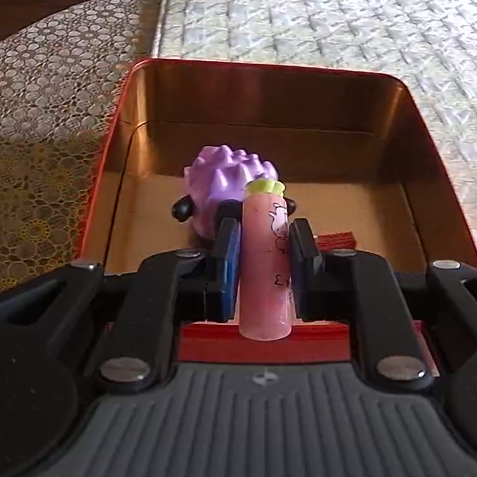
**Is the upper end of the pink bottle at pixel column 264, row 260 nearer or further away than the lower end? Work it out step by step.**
Ends: upper column 261, row 179; lower column 267, row 340
Axis, lower to upper (right, down, forward): x=0.00, y=-0.92, z=0.39
Result: Further away

